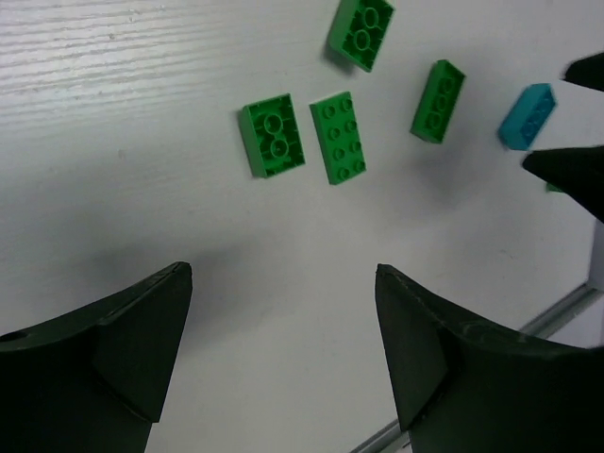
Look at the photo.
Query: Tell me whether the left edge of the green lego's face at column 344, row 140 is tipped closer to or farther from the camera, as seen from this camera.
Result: closer
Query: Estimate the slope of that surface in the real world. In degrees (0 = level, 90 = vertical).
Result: 1 degree
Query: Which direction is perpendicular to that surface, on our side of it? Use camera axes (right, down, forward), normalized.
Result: [0.50, 0.25, -0.83]
